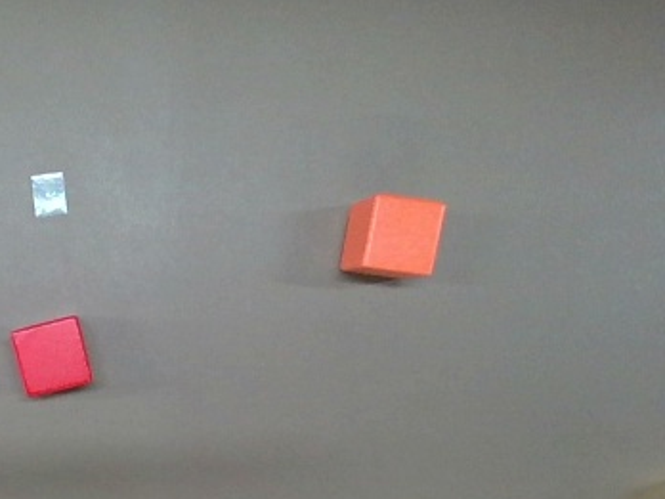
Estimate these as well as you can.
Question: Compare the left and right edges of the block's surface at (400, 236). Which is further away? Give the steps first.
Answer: Normal (right, down, forward): (0.30, -0.04, -0.95)
Result: the right edge

